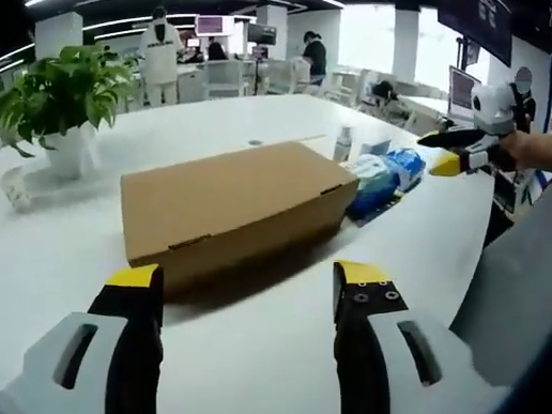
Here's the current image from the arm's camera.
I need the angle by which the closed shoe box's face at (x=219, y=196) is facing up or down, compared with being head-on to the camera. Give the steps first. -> Normal (right, down, forward): (0.09, -0.76, -0.64)
Result: up by 53°
